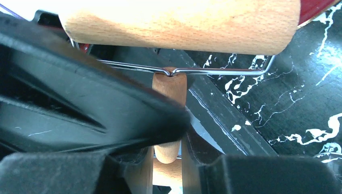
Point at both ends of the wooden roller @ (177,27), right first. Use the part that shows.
(296,31) and (60,25)
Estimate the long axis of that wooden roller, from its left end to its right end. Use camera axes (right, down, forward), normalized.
(1.00, 0.03, -0.01)
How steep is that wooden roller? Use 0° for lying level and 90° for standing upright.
47°.
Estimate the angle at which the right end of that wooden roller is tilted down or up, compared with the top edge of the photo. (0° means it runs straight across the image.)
Down by 2°.
